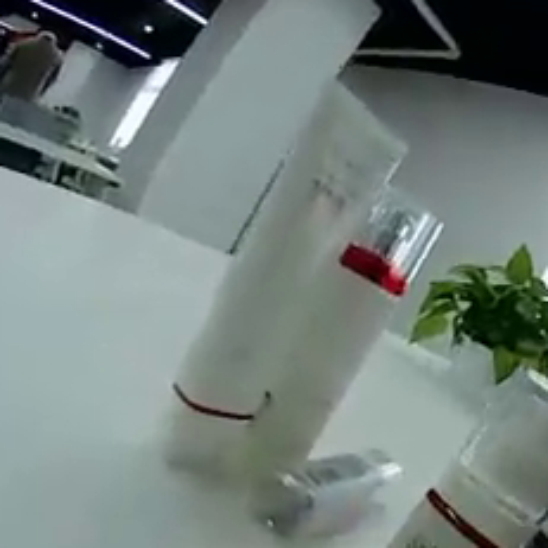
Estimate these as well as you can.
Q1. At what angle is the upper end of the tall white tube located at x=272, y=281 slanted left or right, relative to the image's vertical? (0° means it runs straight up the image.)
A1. Right by 27 degrees

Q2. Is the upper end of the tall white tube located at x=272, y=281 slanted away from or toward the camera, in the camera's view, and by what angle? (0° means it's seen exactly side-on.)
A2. Toward the camera by 6 degrees

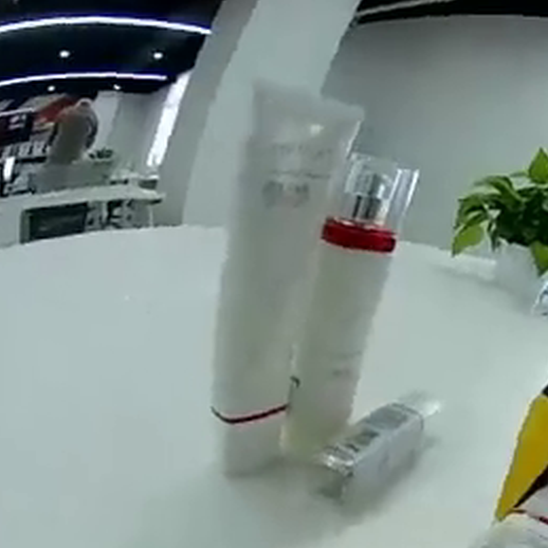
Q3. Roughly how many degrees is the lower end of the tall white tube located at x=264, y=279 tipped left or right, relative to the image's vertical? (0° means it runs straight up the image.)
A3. Left by 10 degrees

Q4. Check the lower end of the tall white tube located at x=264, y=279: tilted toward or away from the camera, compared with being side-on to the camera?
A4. Away from the camera

